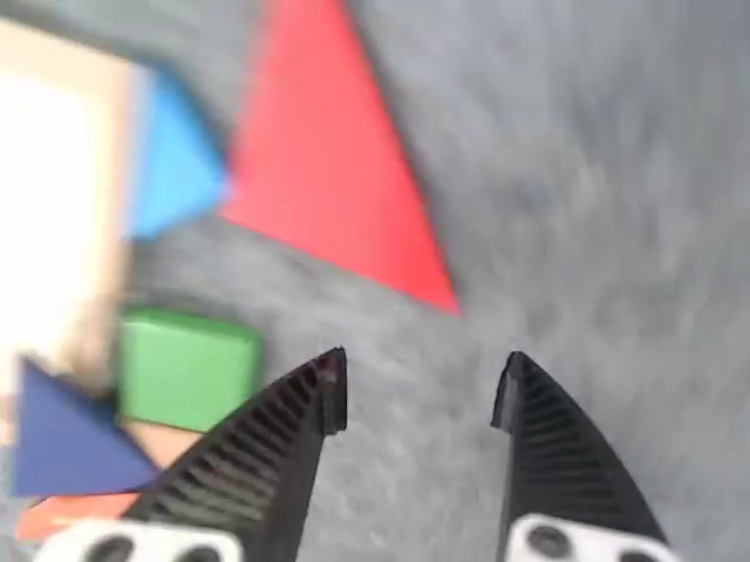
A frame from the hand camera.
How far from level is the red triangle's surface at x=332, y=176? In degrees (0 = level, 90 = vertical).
1 degree

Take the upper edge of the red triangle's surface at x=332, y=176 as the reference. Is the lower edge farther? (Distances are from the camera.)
Yes

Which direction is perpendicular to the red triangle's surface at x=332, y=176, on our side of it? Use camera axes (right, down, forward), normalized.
[0.02, 0.33, -0.94]

